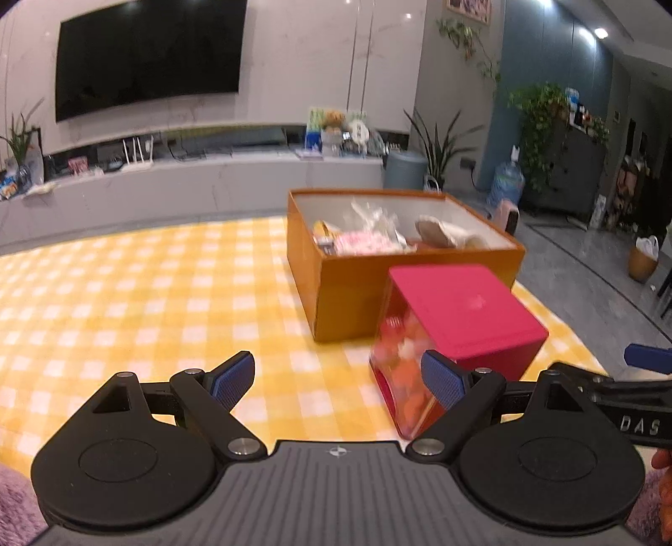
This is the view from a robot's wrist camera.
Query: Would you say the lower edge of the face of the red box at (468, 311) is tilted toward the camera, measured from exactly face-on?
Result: yes
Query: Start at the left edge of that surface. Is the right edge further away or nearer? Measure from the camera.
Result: further away
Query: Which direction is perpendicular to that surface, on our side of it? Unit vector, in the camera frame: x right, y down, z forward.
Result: x=0.09, y=-0.85, z=-0.52
